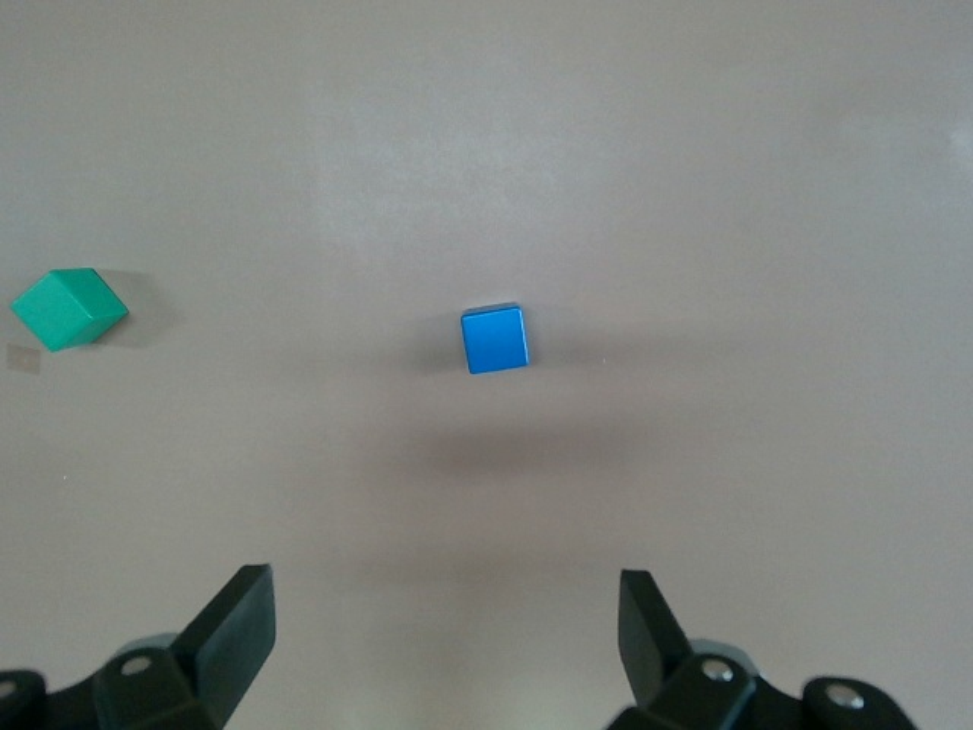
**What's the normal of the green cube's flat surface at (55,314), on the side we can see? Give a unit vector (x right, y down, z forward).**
x=0.02, y=0.22, z=-0.98

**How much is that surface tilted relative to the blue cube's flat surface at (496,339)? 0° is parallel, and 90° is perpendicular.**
3°

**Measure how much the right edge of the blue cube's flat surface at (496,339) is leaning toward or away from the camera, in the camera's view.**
0°

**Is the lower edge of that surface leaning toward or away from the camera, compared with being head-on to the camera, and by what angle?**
away from the camera by 8°

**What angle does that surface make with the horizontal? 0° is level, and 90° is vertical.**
2°

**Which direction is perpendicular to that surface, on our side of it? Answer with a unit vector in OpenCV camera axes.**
x=-0.02, y=0.18, z=-0.98

